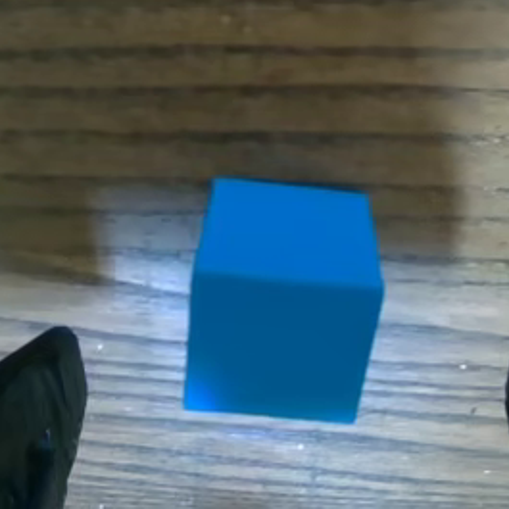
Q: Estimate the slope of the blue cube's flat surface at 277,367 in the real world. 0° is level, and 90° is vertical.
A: 2°.
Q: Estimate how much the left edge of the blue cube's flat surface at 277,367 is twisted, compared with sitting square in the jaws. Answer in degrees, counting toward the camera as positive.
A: 2
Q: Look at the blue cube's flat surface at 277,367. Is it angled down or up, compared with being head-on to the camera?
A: Down.
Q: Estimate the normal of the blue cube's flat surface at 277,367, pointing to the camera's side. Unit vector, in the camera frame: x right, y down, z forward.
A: x=-0.05, y=0.48, z=-0.88
